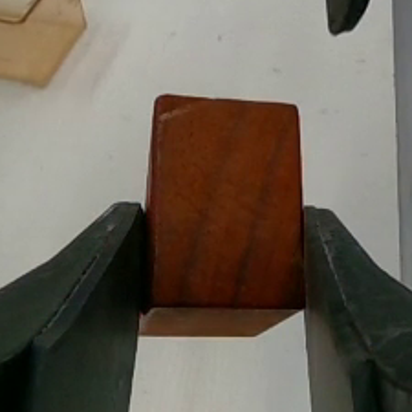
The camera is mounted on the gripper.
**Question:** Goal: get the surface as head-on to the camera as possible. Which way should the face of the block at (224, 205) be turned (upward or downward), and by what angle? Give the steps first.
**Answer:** Normal (right, down, forward): [0.08, -0.29, -0.95]
Result: Turn it down by 17°.

